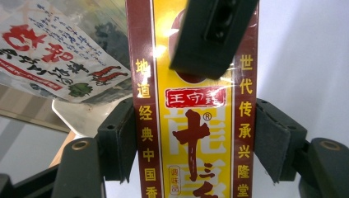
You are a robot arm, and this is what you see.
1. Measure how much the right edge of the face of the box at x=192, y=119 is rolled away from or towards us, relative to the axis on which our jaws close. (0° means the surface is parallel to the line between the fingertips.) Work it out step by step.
Normal (right, down, forward): x=-0.02, y=0.17, z=-0.99
Line between the fingertips: x=1.00, y=0.00, z=0.00
Result: towards us by 1°
